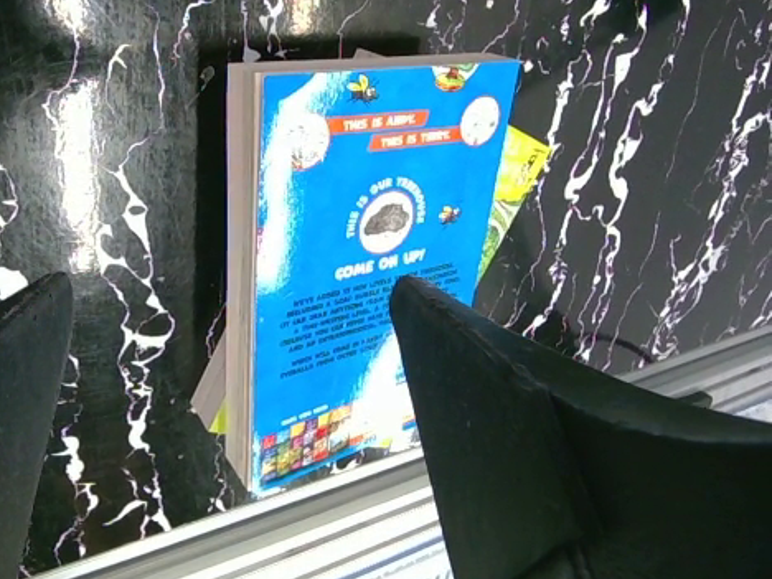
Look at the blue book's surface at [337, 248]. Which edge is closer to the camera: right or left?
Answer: the left edge
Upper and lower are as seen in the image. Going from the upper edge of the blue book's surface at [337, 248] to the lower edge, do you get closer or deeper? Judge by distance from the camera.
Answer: deeper
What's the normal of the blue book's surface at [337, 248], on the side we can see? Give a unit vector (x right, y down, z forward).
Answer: (0.60, 0.44, -0.66)
